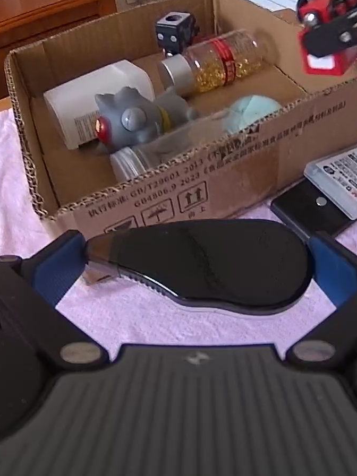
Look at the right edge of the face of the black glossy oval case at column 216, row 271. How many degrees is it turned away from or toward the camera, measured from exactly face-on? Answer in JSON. {"direction": "toward", "degrees": 3}
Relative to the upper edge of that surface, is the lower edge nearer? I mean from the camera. Yes.
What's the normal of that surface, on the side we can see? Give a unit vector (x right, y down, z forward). (-0.10, -0.67, -0.74)
